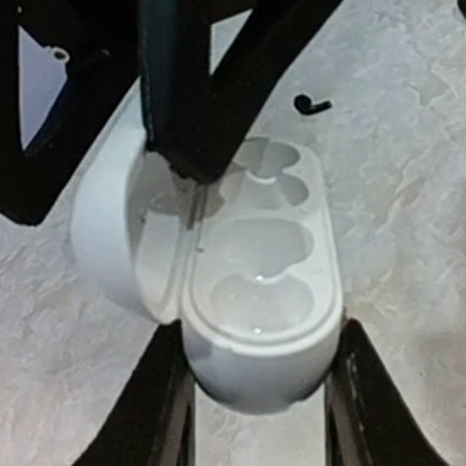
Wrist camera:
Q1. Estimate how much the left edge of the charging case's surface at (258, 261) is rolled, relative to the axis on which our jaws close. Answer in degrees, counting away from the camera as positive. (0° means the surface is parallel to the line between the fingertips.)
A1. 0

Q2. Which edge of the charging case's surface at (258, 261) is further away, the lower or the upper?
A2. upper

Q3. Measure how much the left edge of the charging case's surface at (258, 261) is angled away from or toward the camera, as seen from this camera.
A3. 0 deg

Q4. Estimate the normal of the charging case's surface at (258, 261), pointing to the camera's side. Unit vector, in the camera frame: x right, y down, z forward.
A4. (-0.02, -0.69, -0.73)

